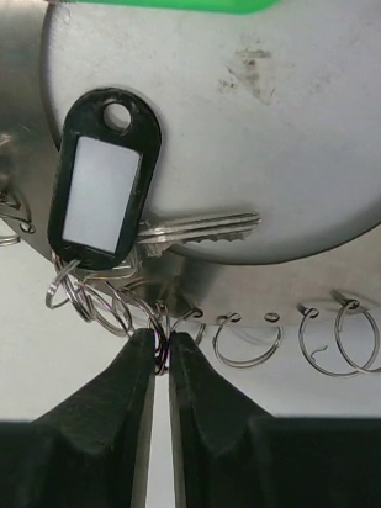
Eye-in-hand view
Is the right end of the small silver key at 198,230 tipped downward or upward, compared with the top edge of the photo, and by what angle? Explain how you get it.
Ends: right 261,222; left 136,239
Result: 8° up.
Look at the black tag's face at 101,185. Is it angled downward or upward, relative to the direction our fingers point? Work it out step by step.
Normal (right, down, forward): [-0.03, 0.60, -0.80]
Fingers: [-0.03, -0.73, 0.68]
Result: Up.
